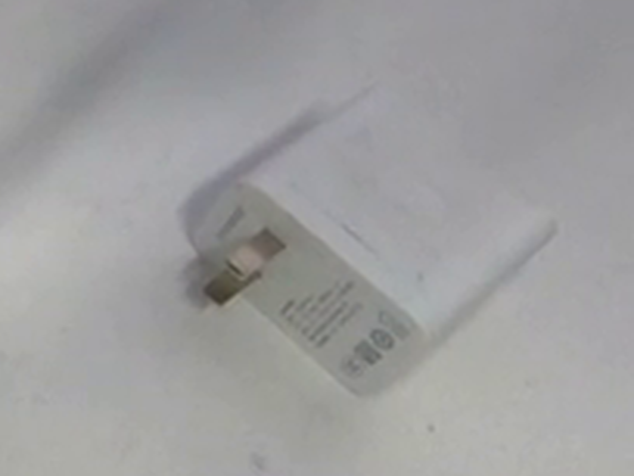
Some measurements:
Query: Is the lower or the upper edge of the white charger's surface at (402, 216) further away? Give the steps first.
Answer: Normal (right, down, forward): (0.45, -0.55, -0.70)
Result: The upper edge
